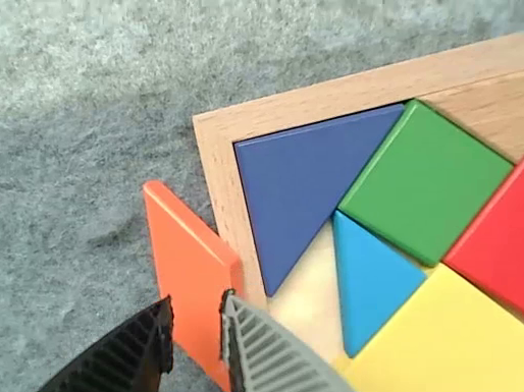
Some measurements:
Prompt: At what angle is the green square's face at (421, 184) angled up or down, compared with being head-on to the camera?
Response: down by 8 degrees

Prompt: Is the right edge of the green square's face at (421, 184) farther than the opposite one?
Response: yes

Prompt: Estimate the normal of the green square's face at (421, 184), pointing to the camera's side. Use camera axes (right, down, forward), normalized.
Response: (0.10, 0.15, -0.98)

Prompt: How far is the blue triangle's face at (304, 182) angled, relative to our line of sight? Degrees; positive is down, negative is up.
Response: 8

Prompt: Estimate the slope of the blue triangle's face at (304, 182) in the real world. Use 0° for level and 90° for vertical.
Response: 1 degree

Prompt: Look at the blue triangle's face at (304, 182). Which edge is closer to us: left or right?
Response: left

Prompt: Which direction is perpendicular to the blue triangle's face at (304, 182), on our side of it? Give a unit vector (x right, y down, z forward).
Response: (0.11, 0.16, -0.98)

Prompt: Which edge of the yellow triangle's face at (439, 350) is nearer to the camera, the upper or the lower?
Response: upper

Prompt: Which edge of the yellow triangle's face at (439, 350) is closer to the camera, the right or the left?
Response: left

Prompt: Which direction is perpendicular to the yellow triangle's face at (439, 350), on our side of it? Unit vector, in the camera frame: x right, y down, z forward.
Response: (0.10, 0.17, -0.98)

